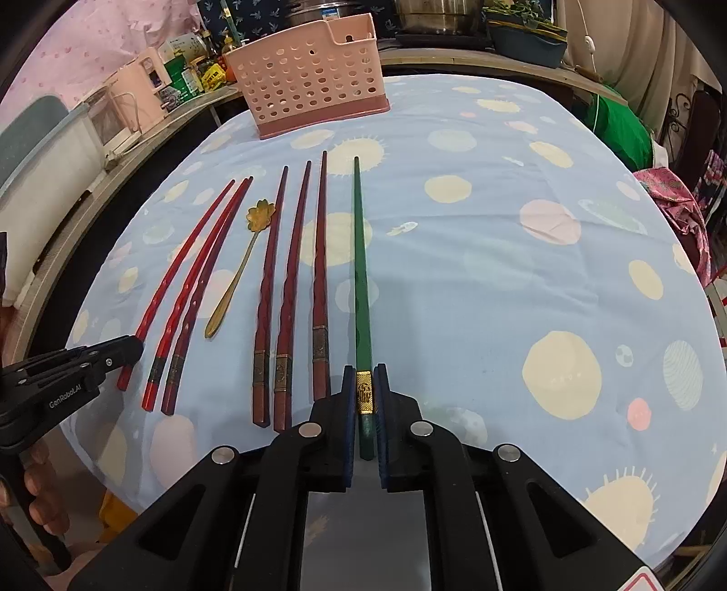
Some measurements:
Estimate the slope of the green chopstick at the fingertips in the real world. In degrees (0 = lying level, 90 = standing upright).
4°
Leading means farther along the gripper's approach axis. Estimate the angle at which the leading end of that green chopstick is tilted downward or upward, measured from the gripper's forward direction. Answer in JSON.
{"direction": "up", "degrees": 39}
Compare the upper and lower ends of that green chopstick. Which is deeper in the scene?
upper
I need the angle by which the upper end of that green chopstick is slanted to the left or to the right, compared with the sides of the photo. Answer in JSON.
{"direction": "left", "degrees": 2}
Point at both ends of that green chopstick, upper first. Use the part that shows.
(x=356, y=156) and (x=368, y=460)
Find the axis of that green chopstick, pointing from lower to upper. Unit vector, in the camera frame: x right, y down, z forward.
(-0.04, -0.79, 0.61)
